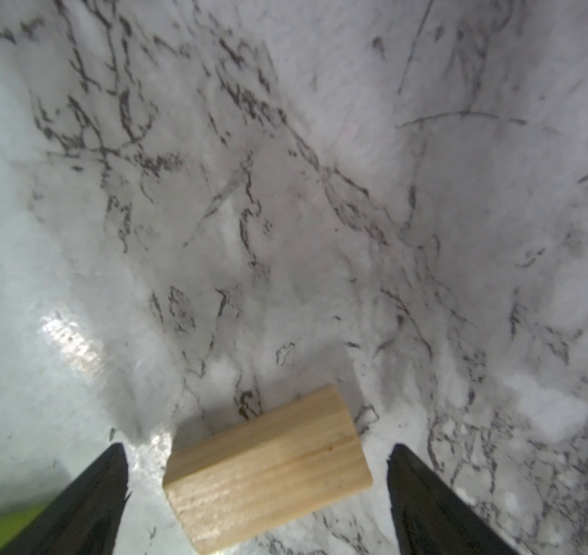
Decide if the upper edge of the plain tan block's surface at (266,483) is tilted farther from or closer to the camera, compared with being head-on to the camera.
closer

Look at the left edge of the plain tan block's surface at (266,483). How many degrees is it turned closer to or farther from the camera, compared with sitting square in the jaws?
4° closer

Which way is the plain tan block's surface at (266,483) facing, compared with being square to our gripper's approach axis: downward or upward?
up

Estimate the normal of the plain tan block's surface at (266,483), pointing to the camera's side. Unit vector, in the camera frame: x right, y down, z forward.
x=0.19, y=0.20, z=-0.96

